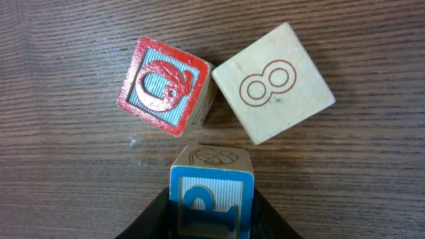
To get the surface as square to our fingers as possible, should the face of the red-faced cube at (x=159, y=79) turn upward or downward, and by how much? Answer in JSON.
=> {"turn": "down", "degrees": 18}
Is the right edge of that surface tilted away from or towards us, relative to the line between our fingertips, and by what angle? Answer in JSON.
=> {"direction": "towards", "degrees": 14}
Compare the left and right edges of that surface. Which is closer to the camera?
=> right
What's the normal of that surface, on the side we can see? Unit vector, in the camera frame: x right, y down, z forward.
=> x=-0.23, y=0.12, z=-0.97
